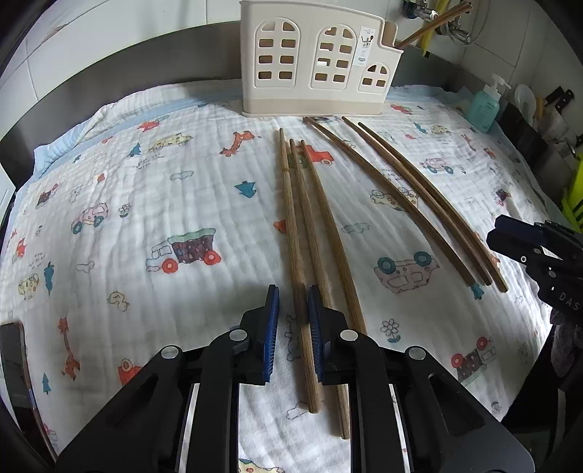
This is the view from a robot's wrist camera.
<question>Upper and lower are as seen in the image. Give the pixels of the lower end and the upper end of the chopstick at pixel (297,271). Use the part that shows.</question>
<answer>(314,413) and (280,128)</answer>
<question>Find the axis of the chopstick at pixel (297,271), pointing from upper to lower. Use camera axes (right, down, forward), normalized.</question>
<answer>(0.10, 0.85, -0.51)</answer>
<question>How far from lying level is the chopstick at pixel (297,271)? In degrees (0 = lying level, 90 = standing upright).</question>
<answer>0 degrees</answer>
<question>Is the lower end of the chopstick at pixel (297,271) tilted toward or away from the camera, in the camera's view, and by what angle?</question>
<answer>toward by 34 degrees</answer>
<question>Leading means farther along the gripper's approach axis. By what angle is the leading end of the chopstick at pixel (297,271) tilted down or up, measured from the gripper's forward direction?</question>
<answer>up by 43 degrees</answer>
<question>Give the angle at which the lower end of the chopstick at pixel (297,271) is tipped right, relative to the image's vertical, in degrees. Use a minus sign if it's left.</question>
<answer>7</answer>
